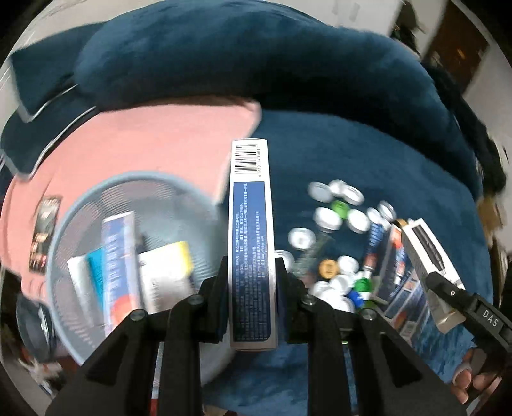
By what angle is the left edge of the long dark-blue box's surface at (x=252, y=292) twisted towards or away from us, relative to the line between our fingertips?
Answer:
away from us by 1°
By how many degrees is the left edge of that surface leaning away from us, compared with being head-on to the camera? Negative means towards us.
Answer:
1
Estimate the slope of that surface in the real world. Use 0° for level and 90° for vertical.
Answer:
9°
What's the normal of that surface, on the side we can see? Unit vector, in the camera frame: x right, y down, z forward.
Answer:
x=0.00, y=-0.51, z=-0.86
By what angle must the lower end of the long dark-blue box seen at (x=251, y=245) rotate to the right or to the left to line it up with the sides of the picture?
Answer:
turn it to the left by 1°
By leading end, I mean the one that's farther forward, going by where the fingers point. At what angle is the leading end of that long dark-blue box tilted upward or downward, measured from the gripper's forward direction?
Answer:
upward by 48°
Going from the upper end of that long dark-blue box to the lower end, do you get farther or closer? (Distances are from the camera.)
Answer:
closer
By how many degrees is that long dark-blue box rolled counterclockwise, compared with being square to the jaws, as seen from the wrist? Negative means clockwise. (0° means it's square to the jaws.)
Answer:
1
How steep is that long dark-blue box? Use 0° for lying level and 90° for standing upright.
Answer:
5°
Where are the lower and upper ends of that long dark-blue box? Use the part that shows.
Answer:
(x=253, y=351) and (x=251, y=138)
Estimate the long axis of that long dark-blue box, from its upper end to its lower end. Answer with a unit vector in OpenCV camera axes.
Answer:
x=0.02, y=0.88, z=-0.47
